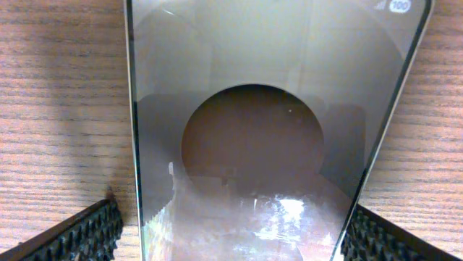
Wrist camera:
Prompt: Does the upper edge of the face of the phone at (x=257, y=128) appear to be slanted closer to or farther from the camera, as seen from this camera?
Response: Closer.

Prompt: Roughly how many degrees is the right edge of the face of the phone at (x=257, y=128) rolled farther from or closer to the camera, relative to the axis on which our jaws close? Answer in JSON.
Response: {"direction": "none", "degrees": 0}

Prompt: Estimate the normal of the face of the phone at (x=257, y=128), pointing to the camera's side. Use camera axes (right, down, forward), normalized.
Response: [-0.01, 0.37, -0.93]

